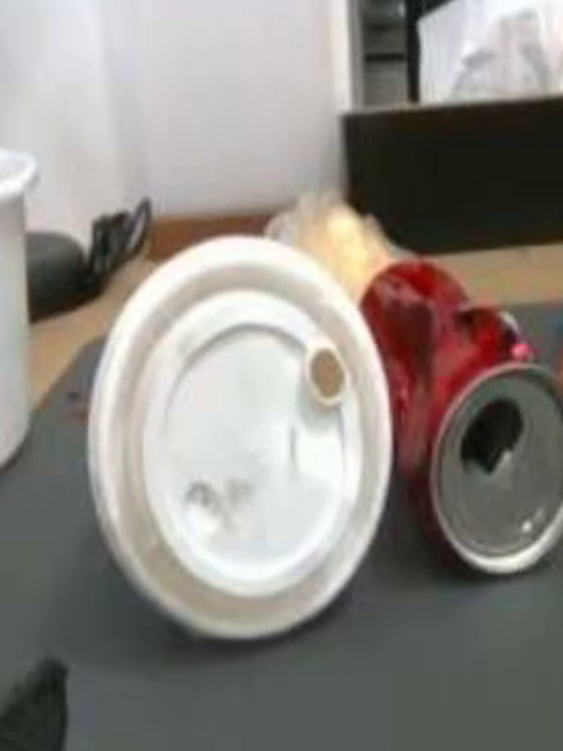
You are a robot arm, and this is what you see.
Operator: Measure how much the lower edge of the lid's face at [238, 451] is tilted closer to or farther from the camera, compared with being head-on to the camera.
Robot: Closer by 1°
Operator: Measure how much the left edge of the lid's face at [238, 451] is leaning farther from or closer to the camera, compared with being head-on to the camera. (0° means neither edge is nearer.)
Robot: Closer by 8°
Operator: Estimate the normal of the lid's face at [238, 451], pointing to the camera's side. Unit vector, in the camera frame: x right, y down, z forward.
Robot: (0.19, -0.07, -0.98)
